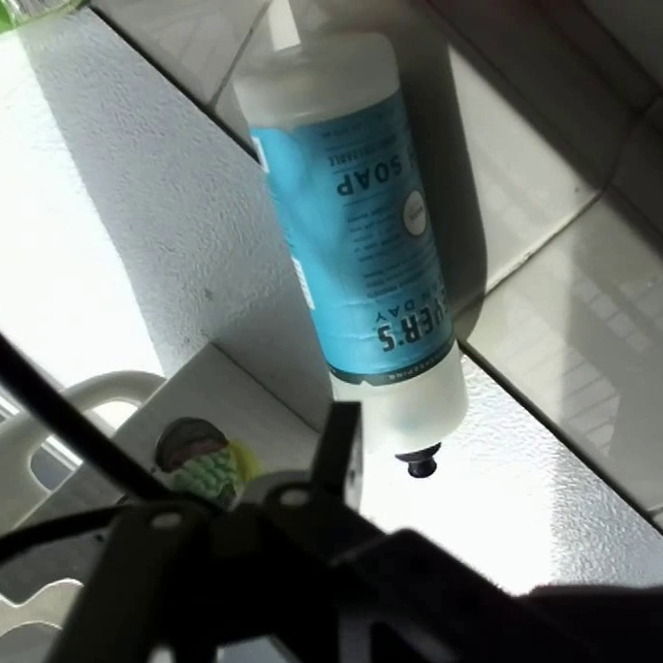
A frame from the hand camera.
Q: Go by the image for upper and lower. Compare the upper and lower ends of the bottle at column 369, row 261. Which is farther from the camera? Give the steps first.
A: Ends: upper column 308, row 27; lower column 426, row 476
Axis, lower to upper (right, down, forward): x=-0.26, y=-0.85, z=-0.45
Result: Lower.
